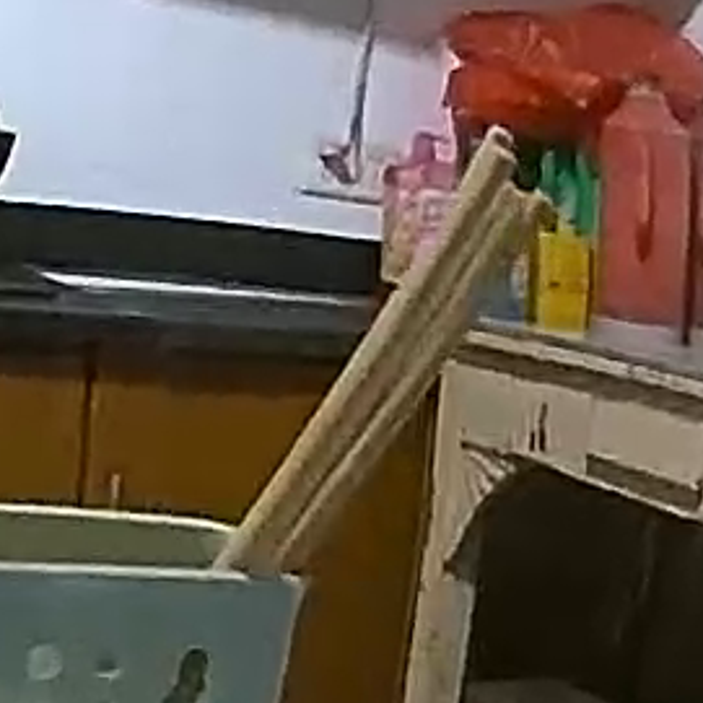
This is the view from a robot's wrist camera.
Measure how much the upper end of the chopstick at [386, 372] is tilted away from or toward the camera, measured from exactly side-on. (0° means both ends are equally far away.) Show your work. Ends: upper [525, 155]; lower [236, 585]
Axis, lower to upper (right, down, forward): x=0.58, y=-0.81, z=-0.13
Result: 8° toward
